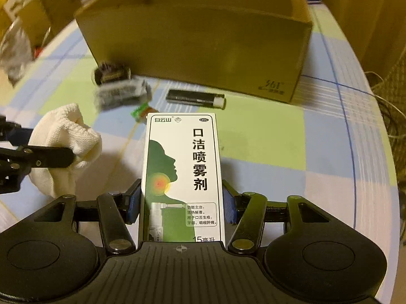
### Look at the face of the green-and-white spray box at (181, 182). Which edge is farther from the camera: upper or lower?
upper

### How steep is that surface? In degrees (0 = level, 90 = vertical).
8 degrees

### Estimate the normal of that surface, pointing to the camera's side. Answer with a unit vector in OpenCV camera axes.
(0.09, -0.45, -0.89)

